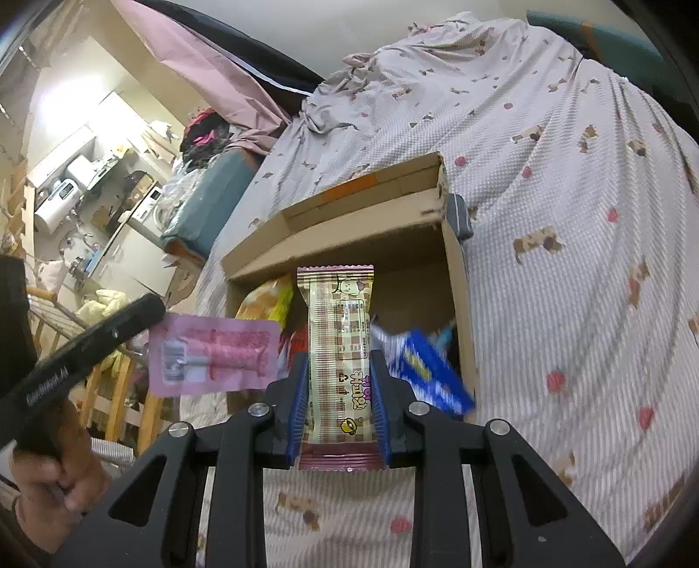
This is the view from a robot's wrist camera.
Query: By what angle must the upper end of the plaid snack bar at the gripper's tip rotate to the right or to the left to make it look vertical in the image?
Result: turn it 1 degree right
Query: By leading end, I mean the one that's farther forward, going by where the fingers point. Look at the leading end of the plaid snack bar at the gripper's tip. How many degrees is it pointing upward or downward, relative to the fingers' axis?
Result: 49 degrees up
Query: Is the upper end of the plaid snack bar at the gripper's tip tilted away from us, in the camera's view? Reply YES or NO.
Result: YES
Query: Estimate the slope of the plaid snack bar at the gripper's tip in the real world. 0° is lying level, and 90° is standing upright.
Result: 7 degrees
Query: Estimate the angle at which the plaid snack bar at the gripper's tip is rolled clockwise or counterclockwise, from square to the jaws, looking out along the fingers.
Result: 1 degree CCW
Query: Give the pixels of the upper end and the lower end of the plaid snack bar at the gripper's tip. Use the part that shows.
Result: (338, 266) and (341, 469)
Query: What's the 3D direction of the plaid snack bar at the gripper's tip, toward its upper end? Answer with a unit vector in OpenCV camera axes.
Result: (-0.03, -0.89, 0.45)
